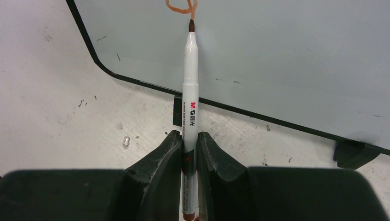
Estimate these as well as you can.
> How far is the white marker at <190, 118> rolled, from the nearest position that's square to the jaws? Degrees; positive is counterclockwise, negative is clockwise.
-1
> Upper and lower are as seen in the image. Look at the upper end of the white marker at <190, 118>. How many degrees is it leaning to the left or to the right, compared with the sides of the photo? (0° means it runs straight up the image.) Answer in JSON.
{"direction": "right", "degrees": 1}
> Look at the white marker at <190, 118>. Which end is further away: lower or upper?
lower
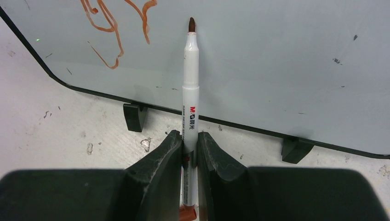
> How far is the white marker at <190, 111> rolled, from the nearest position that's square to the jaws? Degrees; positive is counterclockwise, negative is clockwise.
-1
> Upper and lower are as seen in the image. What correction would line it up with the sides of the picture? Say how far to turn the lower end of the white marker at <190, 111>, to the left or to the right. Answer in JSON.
{"turn": "right", "degrees": 1}
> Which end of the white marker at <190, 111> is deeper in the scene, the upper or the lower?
lower
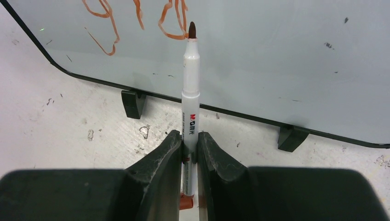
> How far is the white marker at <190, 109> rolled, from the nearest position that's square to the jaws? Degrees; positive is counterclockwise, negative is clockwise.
-1
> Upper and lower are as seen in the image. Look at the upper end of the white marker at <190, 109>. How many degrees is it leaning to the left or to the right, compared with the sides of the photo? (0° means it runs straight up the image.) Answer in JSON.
{"direction": "right", "degrees": 1}
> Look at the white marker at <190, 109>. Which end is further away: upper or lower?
lower
